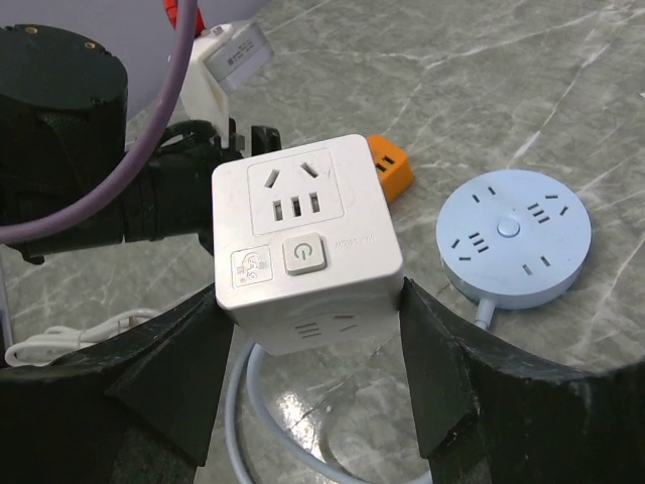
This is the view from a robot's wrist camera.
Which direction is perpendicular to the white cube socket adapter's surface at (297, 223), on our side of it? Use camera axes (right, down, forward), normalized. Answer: [-0.14, -0.47, -0.87]
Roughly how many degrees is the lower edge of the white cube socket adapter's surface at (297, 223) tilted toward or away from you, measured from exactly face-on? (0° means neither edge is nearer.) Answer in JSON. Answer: {"direction": "toward", "degrees": 32}
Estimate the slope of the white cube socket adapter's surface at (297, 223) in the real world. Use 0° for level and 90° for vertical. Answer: 13°
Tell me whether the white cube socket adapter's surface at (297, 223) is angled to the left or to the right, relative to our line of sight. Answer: left
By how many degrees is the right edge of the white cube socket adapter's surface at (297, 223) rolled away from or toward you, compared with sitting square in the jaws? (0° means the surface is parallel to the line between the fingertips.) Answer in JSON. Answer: {"direction": "toward", "degrees": 7}
